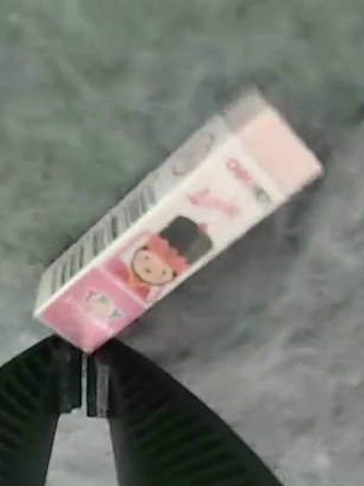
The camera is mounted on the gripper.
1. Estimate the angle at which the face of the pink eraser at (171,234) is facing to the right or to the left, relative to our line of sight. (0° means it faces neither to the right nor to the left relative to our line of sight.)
To the left by 1 degree.
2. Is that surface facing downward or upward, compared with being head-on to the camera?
Downward.
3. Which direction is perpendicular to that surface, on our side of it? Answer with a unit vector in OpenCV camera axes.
[0.00, 0.48, -0.88]
